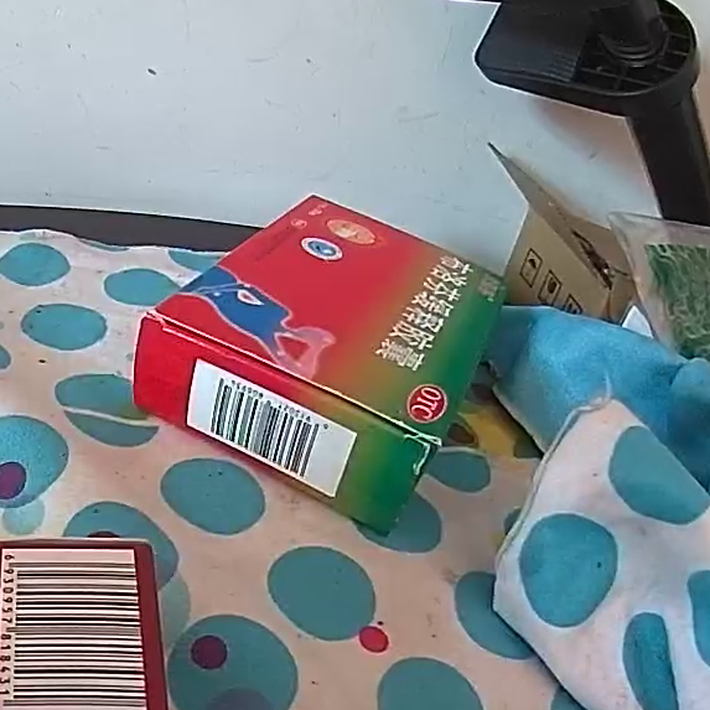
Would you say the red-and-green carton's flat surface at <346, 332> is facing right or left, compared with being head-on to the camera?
Right
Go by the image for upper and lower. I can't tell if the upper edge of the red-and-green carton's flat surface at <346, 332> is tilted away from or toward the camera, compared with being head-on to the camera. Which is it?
Away from the camera
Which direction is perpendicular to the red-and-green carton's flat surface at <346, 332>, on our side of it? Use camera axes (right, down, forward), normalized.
(0.32, -0.79, -0.53)
